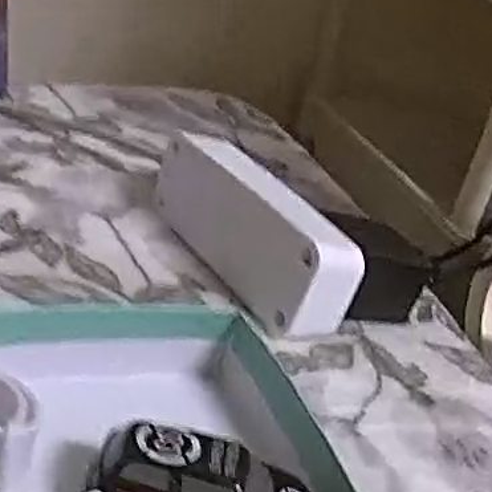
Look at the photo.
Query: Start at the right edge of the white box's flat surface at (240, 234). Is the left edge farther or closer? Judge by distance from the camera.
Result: farther
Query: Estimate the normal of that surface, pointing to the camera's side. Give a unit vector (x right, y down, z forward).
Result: (-0.75, -0.04, -0.66)
